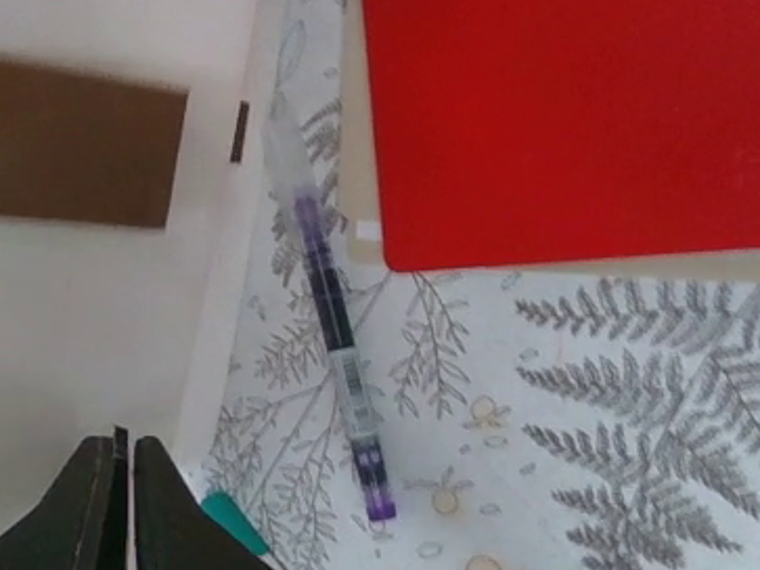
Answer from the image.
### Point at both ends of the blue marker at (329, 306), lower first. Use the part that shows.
(386, 520) and (271, 95)

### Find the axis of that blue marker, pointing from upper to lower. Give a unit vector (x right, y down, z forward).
(0.27, 0.95, -0.15)

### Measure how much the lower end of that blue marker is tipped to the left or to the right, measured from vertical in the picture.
15° right

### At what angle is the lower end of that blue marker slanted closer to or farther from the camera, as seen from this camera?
8° closer

